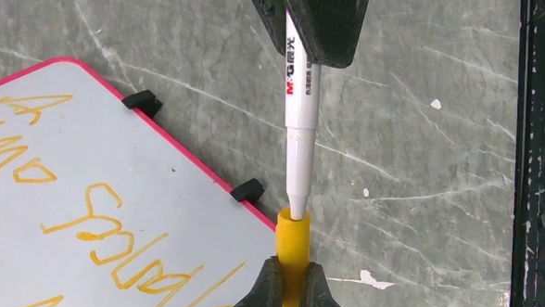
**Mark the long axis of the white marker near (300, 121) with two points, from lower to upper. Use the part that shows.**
(299, 219) and (301, 12)

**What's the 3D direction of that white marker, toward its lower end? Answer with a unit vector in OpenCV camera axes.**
(0.01, 0.96, 0.27)

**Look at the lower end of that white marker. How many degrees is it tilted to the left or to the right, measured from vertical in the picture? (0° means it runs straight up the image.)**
Left by 1°.

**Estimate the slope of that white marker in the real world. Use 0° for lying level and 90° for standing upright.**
30°.

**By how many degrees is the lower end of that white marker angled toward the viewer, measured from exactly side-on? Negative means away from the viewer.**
-12

